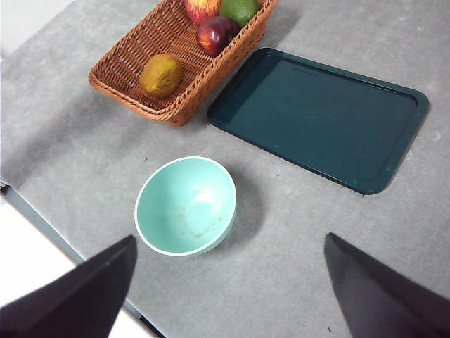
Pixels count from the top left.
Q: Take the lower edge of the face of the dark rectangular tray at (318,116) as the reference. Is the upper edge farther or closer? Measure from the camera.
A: farther
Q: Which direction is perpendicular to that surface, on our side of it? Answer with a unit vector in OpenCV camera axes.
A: [-0.25, -0.48, -0.84]
